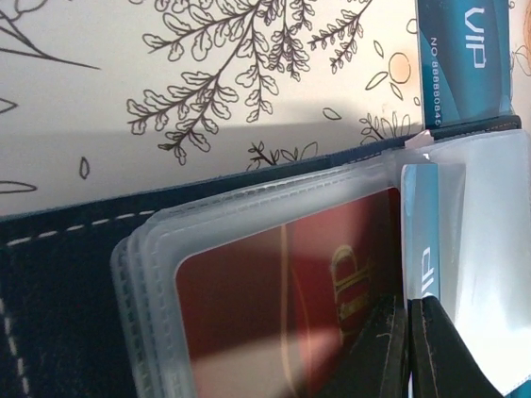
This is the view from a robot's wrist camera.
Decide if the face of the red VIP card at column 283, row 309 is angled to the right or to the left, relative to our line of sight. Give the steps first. Normal (right, down, forward): [0.46, 0.04, -0.89]
Result: Right.
